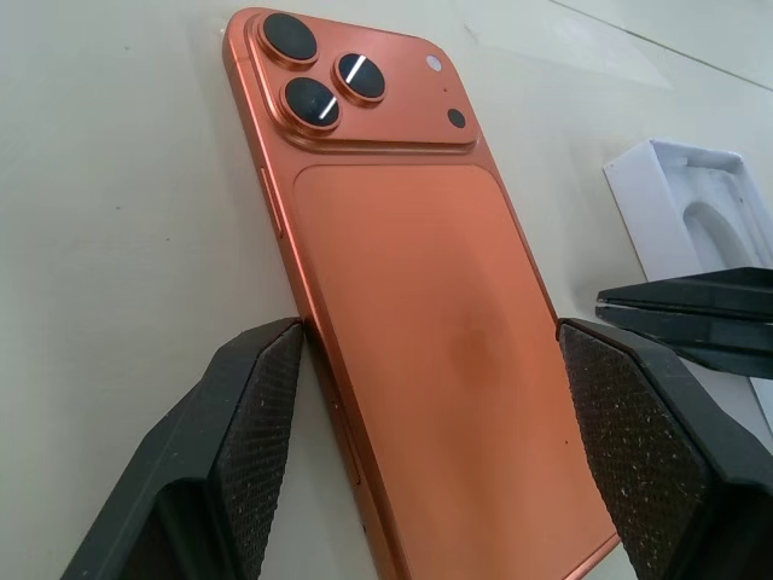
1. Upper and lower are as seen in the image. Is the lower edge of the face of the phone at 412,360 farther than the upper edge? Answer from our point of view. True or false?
False
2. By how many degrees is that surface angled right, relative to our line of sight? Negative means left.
36
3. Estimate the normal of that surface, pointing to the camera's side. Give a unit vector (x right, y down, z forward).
(0.53, -0.33, -0.78)
